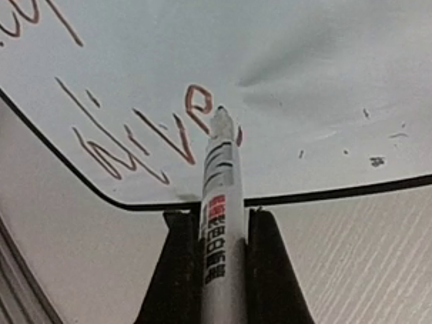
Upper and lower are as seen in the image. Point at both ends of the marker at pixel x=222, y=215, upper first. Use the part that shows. x=221, y=107 and x=223, y=323
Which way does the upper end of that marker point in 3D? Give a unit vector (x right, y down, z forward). (0.01, -0.42, 0.91)
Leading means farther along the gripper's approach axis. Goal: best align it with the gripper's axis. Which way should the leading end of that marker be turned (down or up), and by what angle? turn it 23° up
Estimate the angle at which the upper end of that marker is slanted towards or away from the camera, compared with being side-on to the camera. 64° away from the camera
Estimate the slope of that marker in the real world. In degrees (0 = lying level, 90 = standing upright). 40°
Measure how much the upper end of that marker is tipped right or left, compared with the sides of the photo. 1° left
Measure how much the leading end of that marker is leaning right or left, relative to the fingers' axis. 1° left
